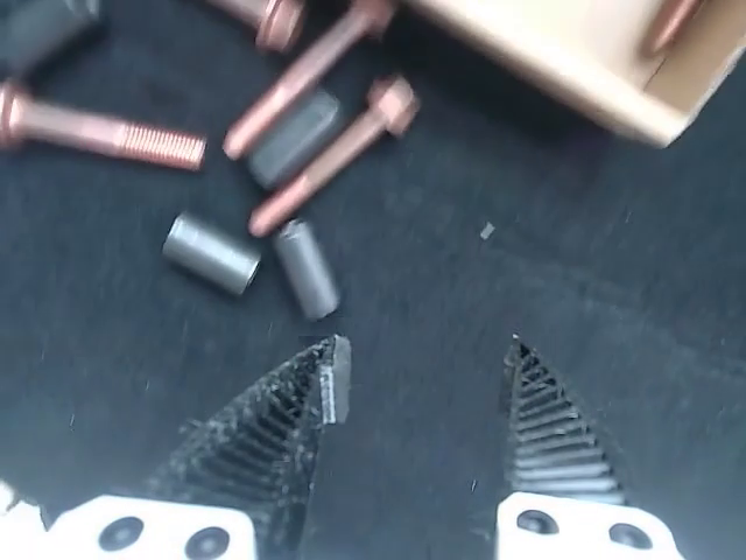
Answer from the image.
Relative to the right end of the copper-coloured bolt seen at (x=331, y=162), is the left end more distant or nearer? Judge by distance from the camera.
More distant.
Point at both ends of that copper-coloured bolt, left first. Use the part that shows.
(x=251, y=233) and (x=412, y=89)
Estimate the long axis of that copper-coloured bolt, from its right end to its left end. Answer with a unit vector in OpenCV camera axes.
[-0.76, 0.61, 0.24]
